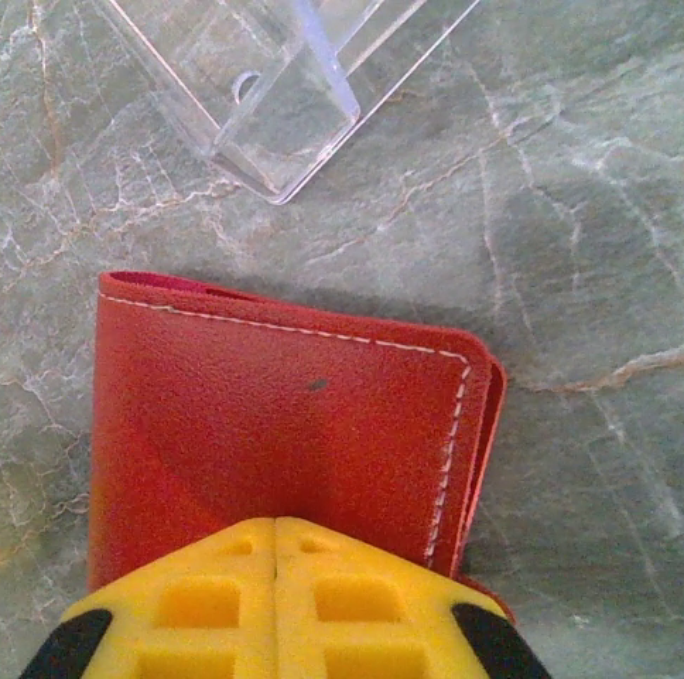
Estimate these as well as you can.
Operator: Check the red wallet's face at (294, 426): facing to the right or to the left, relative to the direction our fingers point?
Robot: left
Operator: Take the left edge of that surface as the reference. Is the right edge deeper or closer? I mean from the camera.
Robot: closer
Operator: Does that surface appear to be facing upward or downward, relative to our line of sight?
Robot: down
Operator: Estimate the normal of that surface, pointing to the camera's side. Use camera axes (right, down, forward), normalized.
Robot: [-0.20, 0.12, -0.97]
